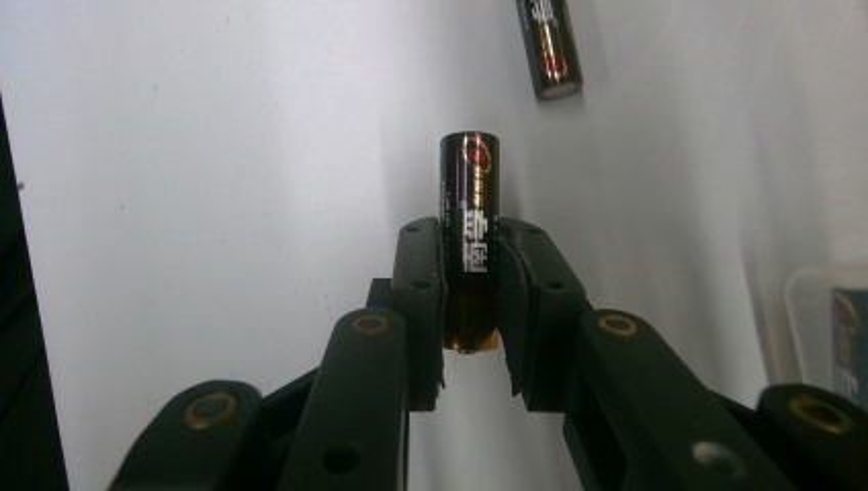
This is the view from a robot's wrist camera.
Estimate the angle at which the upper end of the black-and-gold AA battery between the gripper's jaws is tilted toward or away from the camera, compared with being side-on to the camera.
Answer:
Away from the camera by 3 degrees
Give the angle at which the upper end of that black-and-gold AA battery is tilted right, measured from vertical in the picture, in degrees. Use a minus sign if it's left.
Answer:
1
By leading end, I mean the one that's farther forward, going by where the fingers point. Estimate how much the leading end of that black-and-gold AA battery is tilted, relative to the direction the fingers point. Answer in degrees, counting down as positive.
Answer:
-69
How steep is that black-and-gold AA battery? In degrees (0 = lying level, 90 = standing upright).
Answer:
0 degrees
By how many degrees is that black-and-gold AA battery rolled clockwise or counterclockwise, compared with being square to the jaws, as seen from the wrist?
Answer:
Clockwise by 1 degree
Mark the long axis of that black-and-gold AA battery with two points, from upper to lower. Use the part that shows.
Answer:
(471, 132) and (469, 352)
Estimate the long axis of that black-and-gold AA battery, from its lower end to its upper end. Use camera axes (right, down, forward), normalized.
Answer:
[0.01, -1.00, 0.05]
